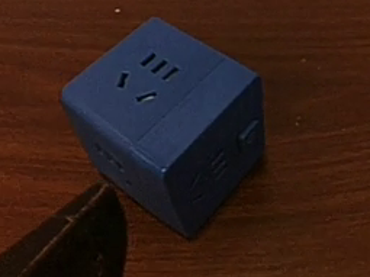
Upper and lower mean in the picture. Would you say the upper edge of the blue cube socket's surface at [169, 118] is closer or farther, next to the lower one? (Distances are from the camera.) farther
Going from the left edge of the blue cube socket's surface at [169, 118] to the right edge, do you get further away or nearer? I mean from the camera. nearer
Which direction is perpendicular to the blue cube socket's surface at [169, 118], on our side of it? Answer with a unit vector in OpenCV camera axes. [-0.13, -0.55, -0.82]
